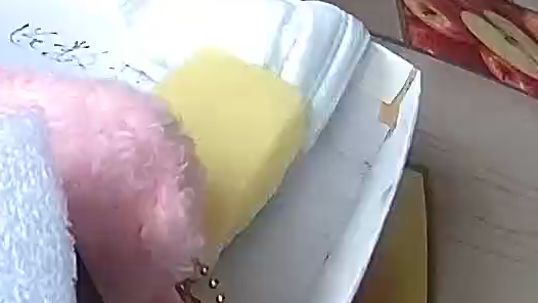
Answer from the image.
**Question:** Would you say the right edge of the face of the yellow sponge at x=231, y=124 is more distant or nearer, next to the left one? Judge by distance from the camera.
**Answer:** More distant

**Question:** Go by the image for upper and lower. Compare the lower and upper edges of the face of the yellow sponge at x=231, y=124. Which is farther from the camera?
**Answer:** The upper edge

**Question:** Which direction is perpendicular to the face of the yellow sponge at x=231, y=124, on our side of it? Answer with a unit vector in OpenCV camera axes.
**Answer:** (0.34, -0.70, -0.63)

